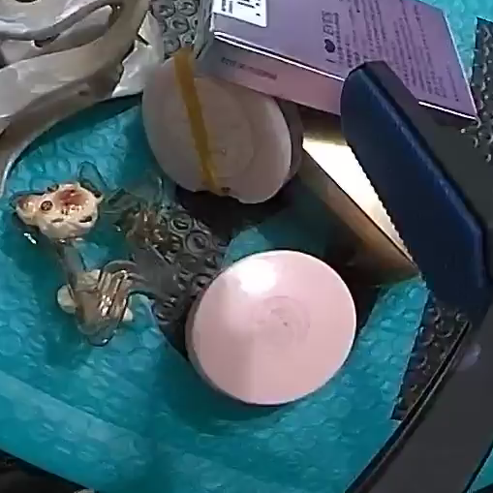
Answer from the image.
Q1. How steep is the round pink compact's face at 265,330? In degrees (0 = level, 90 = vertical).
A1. 2 deg.

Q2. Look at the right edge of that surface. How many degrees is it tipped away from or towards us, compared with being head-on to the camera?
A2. 18 deg away from us.

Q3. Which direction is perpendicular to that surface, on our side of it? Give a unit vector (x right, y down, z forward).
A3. (0.28, -0.13, -0.95)

